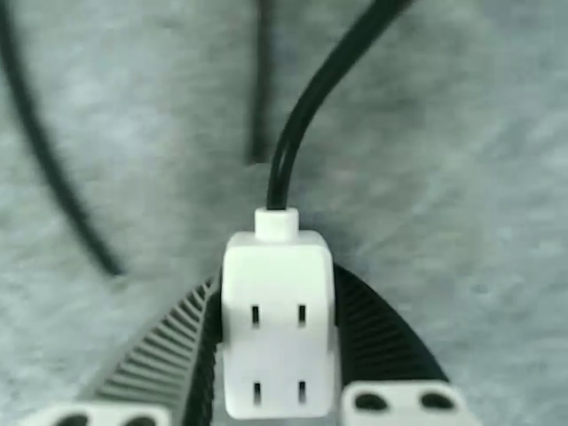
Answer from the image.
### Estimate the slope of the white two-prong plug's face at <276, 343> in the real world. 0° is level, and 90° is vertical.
15 degrees

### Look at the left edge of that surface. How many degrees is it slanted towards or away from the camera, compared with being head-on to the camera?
away by 3 degrees

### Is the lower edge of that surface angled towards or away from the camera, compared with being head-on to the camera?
away

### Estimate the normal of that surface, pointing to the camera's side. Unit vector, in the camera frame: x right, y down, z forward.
(-0.03, 0.17, -0.98)

